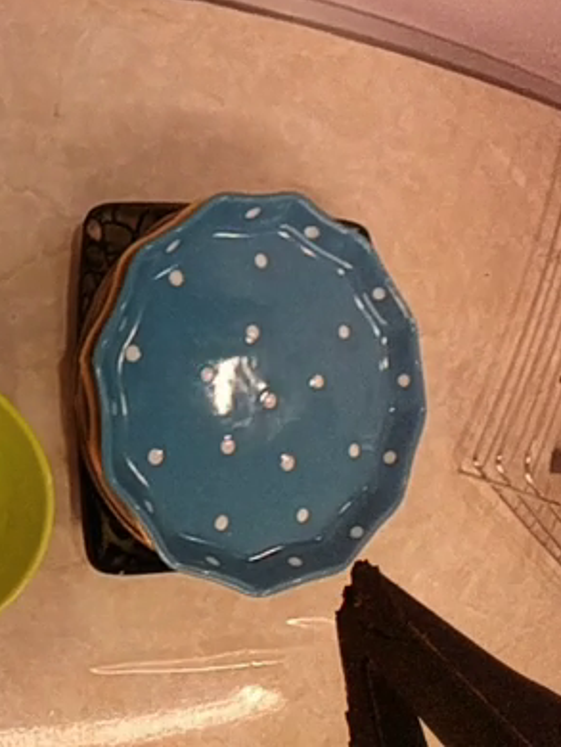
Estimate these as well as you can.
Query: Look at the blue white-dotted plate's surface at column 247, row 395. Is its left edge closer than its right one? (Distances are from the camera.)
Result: Yes
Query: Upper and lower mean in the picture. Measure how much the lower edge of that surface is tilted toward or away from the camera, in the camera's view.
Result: Toward by 3 deg
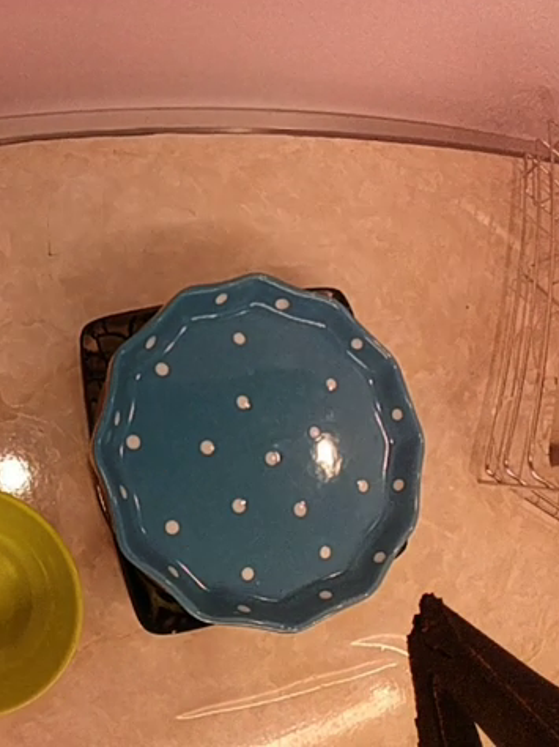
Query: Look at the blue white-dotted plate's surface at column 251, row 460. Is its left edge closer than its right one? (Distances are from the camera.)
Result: Yes
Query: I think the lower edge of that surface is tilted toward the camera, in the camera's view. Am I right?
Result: Yes
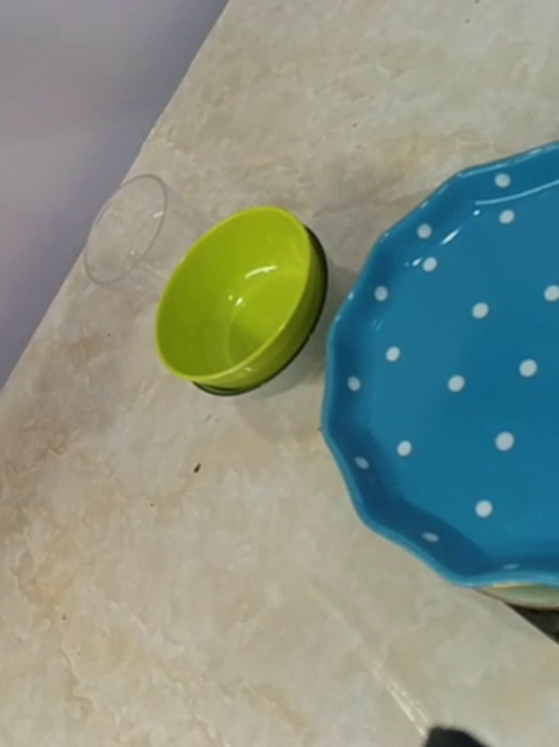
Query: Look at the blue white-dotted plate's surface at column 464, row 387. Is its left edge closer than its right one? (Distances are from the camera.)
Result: No
